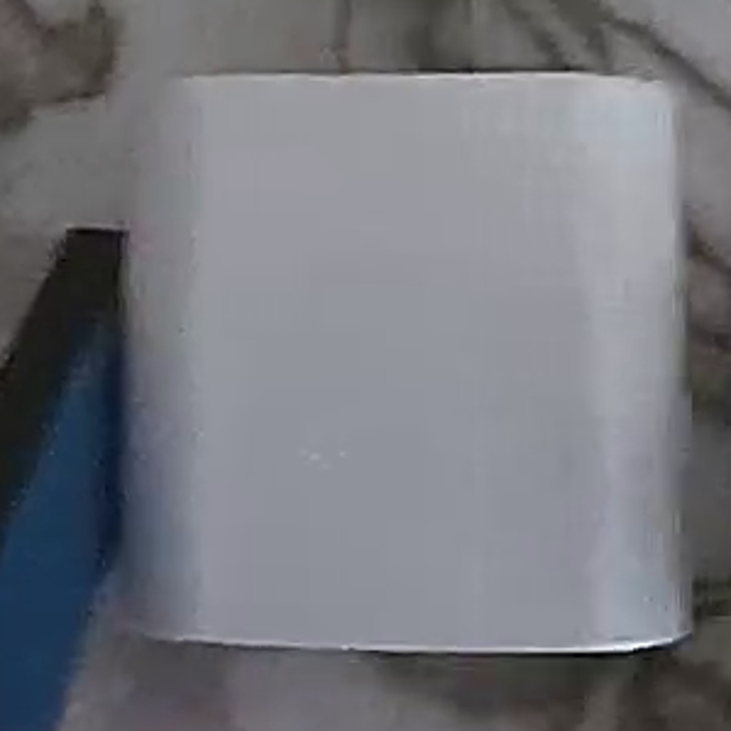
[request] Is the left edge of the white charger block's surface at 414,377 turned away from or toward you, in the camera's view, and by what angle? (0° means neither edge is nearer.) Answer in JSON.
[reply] {"direction": "away", "degrees": 5}
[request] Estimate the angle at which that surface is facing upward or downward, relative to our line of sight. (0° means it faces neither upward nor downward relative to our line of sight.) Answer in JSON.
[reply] {"direction": "none", "degrees": 0}
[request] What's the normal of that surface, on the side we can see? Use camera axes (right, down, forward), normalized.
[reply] x=-0.11, y=0.00, z=-0.99
